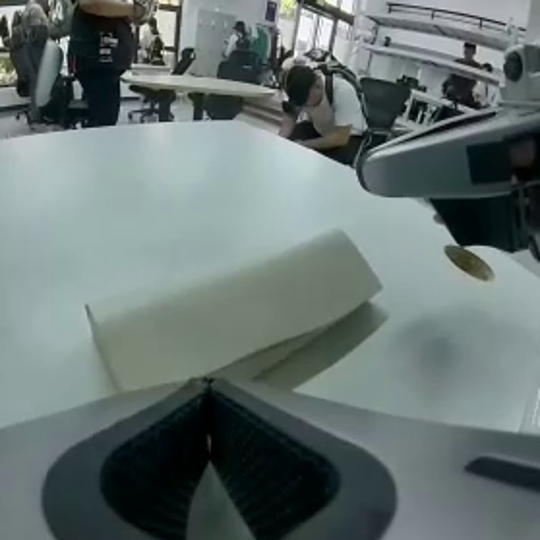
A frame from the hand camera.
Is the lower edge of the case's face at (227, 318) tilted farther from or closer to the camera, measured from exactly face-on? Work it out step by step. Normal (right, down, forward): (0.35, -0.43, -0.84)
Result: closer to the camera
